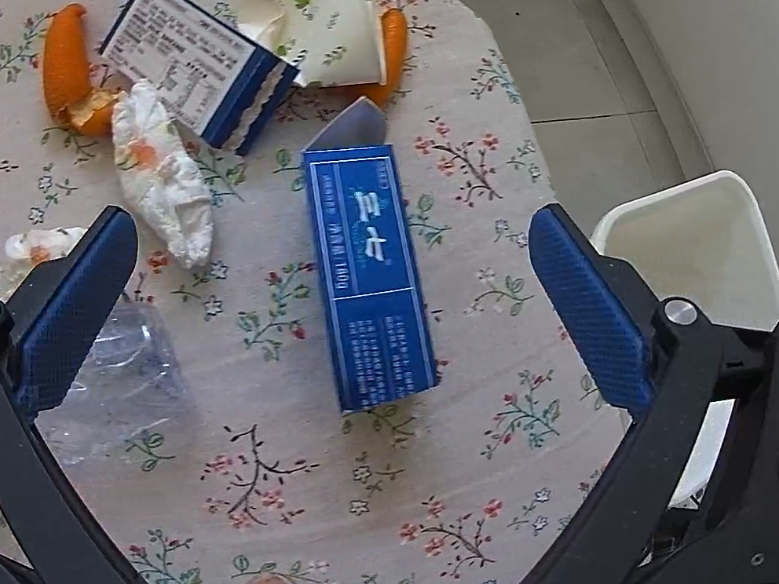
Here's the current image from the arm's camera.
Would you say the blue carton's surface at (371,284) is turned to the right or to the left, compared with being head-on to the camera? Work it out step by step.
Normal (right, down, forward): (0.28, -0.15, -0.95)
Result: right
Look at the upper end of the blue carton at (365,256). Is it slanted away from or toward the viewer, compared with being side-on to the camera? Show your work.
Ends: upper (334,105); lower (396,405)
Axis, lower to upper (right, down, forward): (-0.21, -0.97, 0.10)
Result: away
